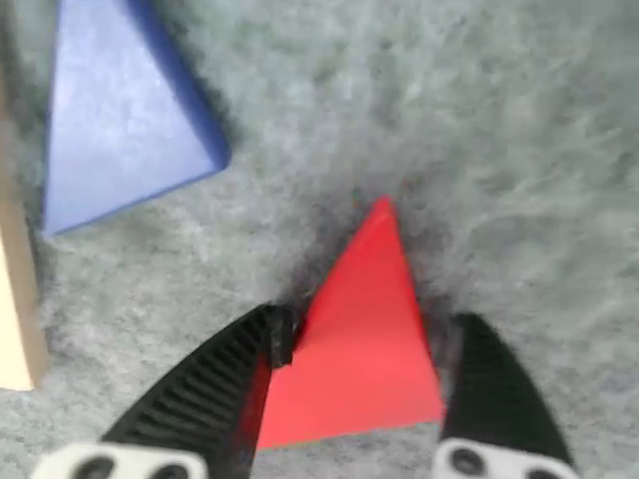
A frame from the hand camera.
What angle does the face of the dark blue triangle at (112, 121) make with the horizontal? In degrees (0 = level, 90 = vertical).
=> 2 deg.
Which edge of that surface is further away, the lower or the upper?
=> Lower.
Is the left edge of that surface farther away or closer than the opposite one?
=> Farther away.
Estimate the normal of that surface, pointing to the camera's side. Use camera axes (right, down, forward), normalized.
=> (-0.11, 0.52, -0.85)
